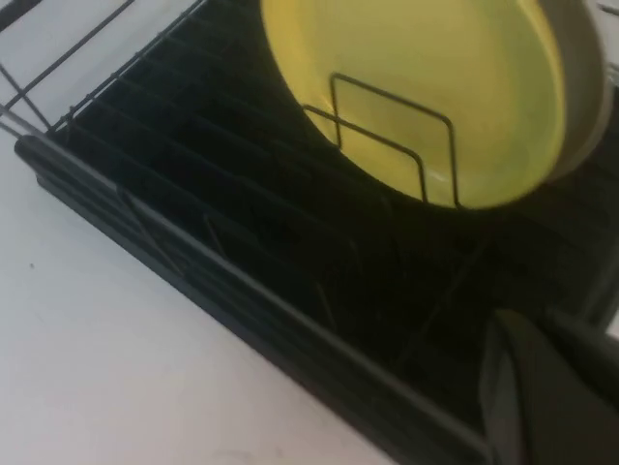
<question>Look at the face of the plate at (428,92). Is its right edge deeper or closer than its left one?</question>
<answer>closer</answer>
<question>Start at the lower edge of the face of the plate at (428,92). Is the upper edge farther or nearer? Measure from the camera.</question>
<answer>nearer</answer>
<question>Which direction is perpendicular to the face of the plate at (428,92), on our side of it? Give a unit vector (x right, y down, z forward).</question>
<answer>x=-0.64, y=0.64, z=-0.43</answer>
